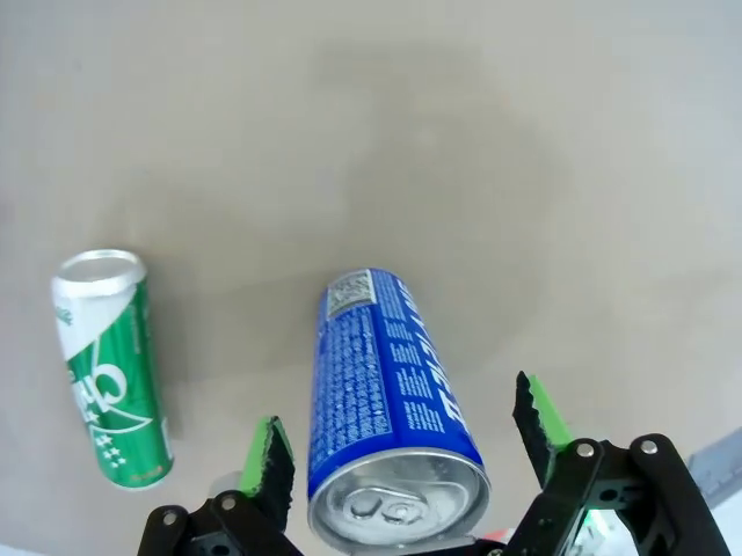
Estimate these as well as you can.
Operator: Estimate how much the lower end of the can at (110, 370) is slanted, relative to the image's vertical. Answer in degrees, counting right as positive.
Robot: 12
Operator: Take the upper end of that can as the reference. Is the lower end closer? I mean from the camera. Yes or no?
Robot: No.
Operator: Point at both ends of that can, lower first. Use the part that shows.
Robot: (142, 488) and (93, 250)
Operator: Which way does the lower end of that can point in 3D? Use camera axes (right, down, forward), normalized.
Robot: [-0.09, 0.95, 0.29]
